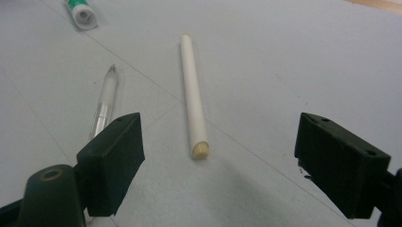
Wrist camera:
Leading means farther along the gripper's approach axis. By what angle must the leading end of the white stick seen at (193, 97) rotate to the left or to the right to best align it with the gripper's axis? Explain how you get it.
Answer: Ends: upper (184, 34); lower (201, 158)
Axis, lower to upper (right, down, forward): (-0.12, -0.76, 0.63)
Fingers: (-0.01, -0.31, 0.95)
Result: Turn it 8 degrees right
